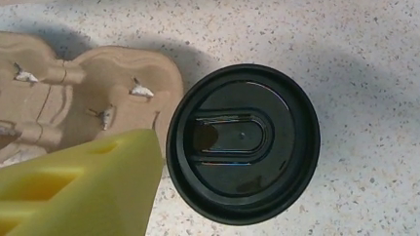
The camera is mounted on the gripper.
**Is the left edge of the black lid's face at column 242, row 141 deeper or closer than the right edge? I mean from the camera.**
Deeper

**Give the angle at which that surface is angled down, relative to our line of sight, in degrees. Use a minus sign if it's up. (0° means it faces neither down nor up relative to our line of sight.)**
-2

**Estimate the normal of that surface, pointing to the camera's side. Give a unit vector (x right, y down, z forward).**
x=-0.23, y=-0.10, z=-0.97

